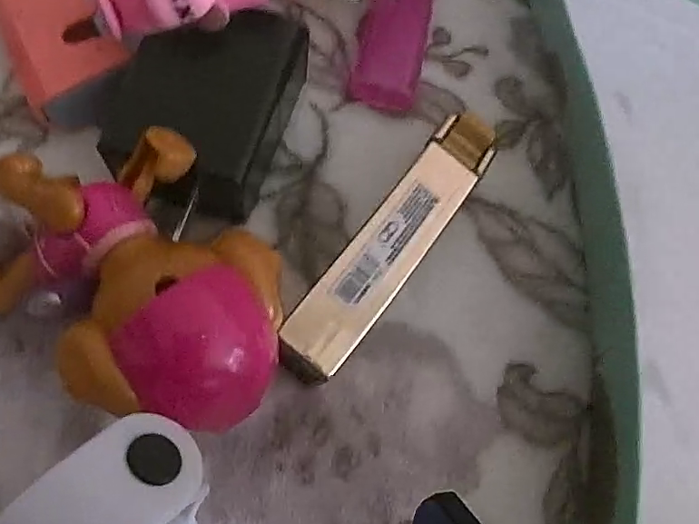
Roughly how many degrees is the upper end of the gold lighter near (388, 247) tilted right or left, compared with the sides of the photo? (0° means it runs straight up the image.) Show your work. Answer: Ends: upper (479, 120); lower (291, 371)
Result: 37 degrees right
